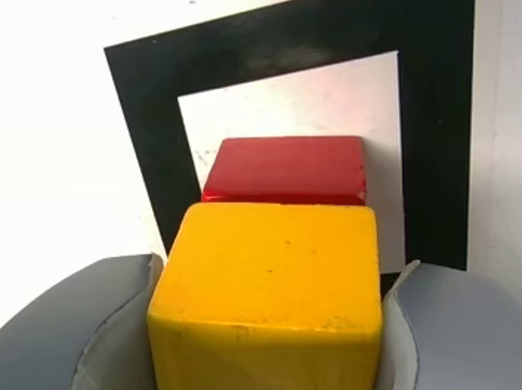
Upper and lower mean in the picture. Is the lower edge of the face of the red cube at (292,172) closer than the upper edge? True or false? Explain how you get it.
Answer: Normal (right, down, forward): (-0.02, -0.90, -0.44)
Result: True.
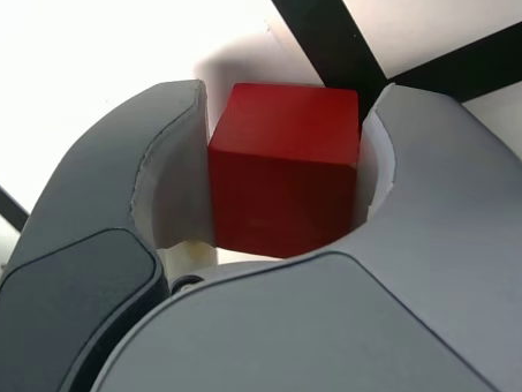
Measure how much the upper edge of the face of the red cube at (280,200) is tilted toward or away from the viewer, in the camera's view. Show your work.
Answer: Normal (right, down, forward): (-0.19, 0.57, -0.80)
Result: Toward by 36°.
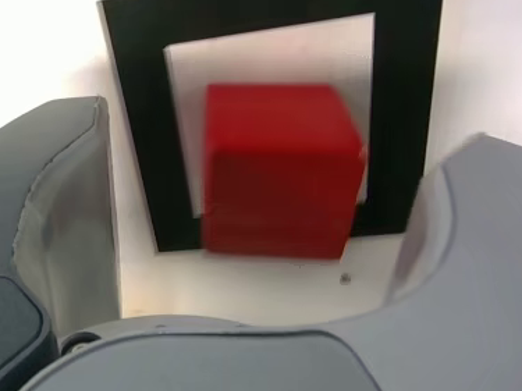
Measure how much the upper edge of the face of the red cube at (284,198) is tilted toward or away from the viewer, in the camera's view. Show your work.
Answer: Normal (right, down, forward): (0.07, 0.65, -0.76)
Result: Toward by 41°.
